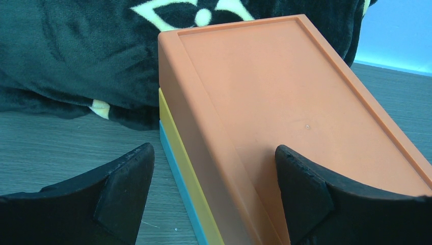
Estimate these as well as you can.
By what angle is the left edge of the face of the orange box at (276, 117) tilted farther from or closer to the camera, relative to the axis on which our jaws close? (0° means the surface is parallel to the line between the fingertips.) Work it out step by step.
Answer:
Normal (right, down, forward): x=0.19, y=-0.49, z=-0.85
Line between the fingertips: x=1.00, y=0.00, z=0.00
Result: Closer to the camera by 11°
